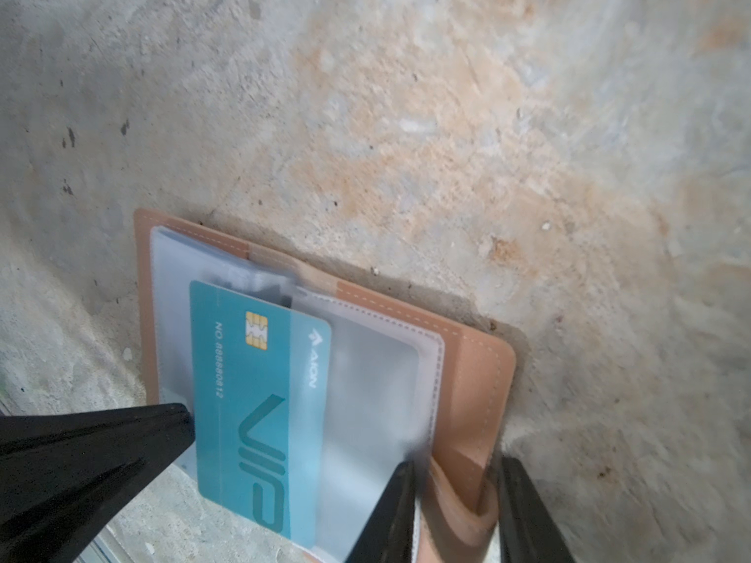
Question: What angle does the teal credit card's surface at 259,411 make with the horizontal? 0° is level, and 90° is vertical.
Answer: 4 deg

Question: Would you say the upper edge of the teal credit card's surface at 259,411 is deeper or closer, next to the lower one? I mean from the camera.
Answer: closer

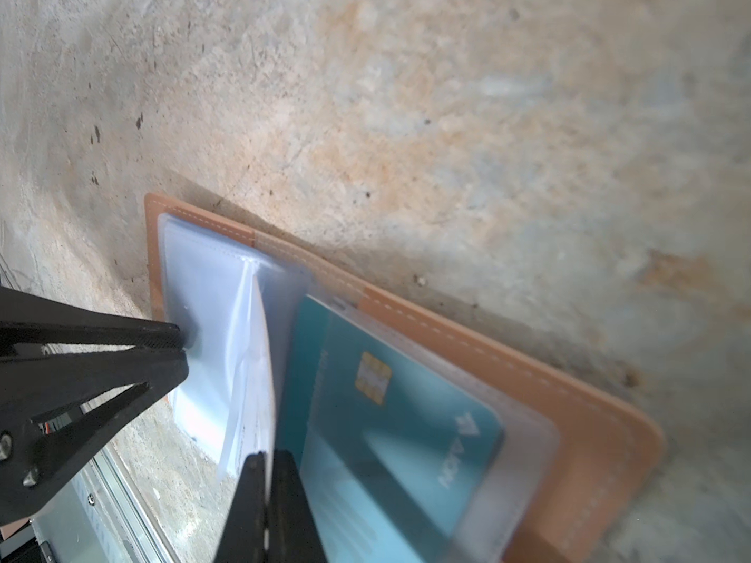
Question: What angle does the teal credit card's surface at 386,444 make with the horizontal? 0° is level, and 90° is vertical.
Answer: 3 deg

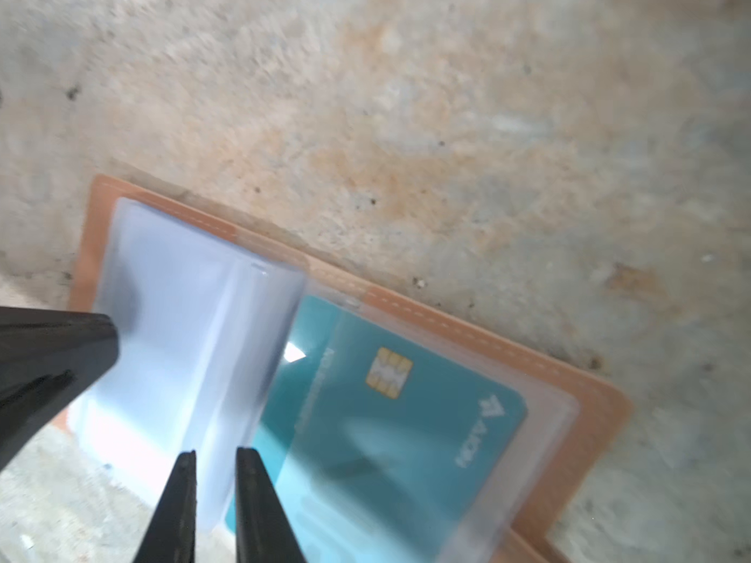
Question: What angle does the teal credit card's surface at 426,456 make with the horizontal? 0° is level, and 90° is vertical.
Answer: 5 deg

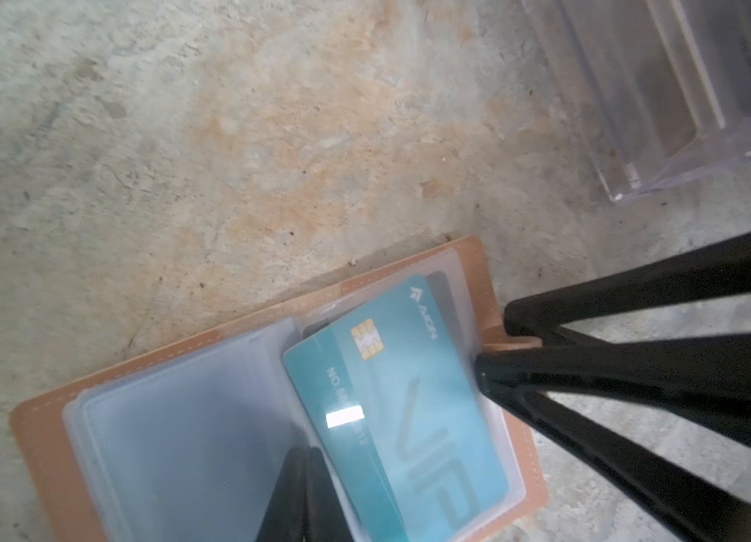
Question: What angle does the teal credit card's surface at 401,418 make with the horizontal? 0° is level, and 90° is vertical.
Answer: 0 deg

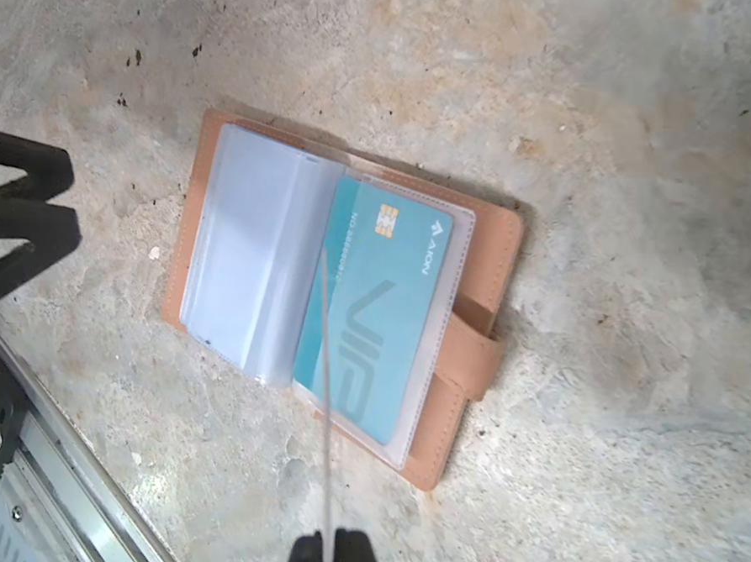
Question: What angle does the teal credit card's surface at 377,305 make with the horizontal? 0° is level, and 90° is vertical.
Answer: 5 deg

